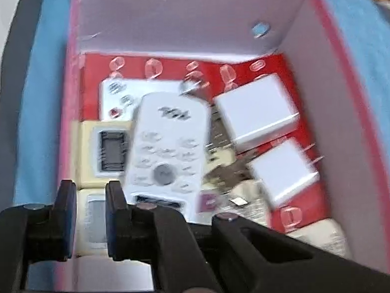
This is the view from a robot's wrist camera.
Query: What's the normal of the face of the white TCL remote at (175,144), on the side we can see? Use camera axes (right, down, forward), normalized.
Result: x=0.19, y=-0.41, z=-0.89
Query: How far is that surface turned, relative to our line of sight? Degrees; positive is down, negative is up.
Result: -25
